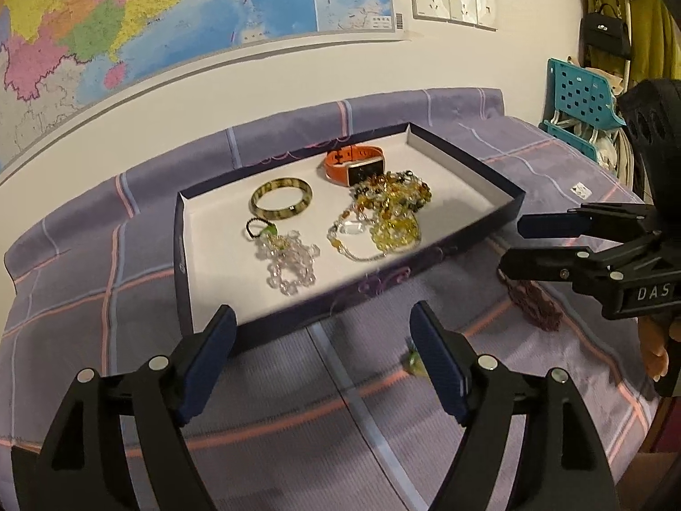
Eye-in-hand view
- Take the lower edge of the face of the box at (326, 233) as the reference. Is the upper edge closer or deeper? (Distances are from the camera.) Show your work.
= Normal (right, down, forward): (-0.05, -0.67, -0.74)
Result: Deeper.
